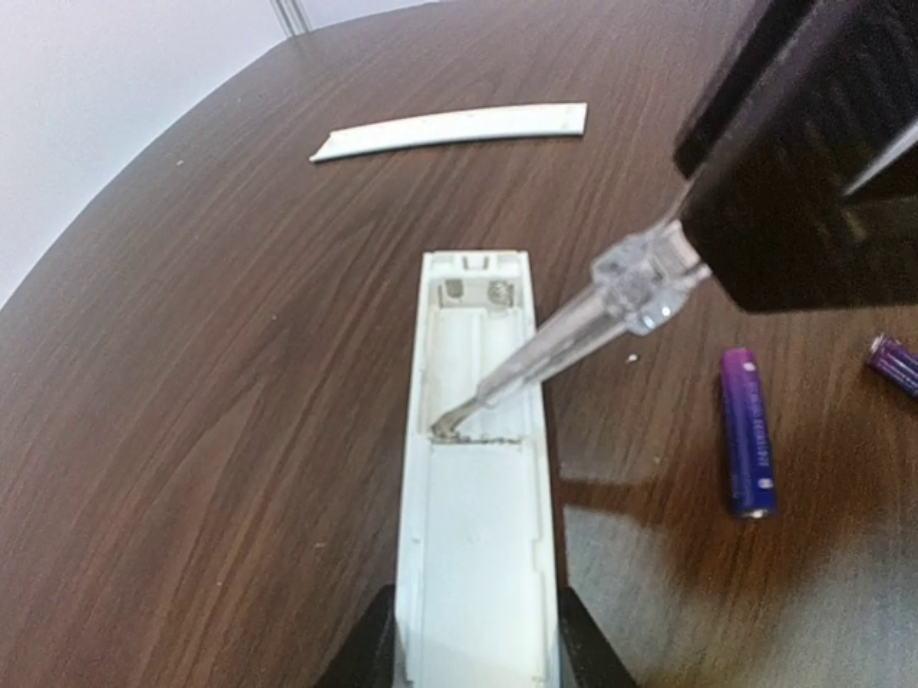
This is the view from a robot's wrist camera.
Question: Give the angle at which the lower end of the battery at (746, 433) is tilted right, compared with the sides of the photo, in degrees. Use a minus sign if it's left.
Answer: 5

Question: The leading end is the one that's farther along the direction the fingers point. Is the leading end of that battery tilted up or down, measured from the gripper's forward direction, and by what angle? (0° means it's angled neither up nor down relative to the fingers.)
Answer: 33° up

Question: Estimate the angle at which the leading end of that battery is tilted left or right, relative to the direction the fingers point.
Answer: 11° right

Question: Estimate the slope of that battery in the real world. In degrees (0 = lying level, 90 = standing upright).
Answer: 1°

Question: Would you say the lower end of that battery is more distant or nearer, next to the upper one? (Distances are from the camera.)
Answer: nearer

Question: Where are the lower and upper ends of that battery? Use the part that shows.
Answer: (752, 519) and (735, 348)

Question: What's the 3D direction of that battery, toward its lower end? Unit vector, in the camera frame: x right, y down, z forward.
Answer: x=-0.19, y=0.81, z=-0.55

